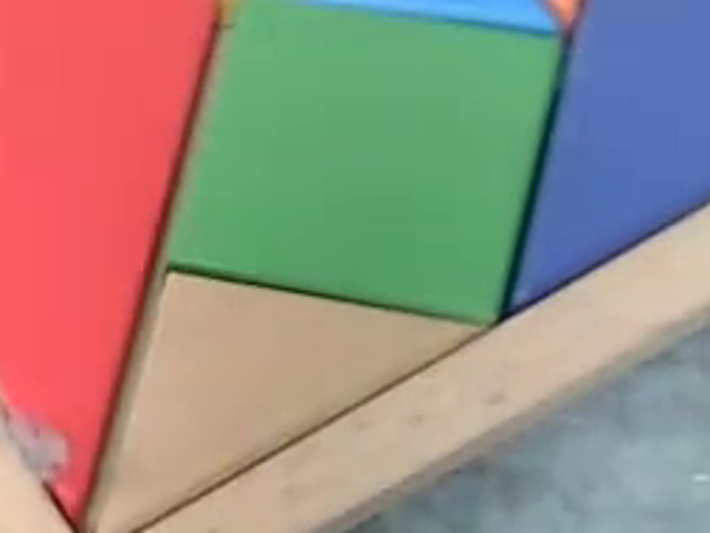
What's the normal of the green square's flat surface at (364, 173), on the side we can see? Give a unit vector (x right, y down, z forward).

(0.15, -0.48, -0.87)

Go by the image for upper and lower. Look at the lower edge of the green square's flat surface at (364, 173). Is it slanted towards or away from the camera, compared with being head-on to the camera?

Towards the camera.

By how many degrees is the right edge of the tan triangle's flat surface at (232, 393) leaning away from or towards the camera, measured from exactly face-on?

Away from the camera by 5°.

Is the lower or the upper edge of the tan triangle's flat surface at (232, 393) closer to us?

The lower edge.

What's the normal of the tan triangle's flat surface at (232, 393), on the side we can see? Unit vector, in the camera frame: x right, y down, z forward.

(0.14, -0.47, -0.87)

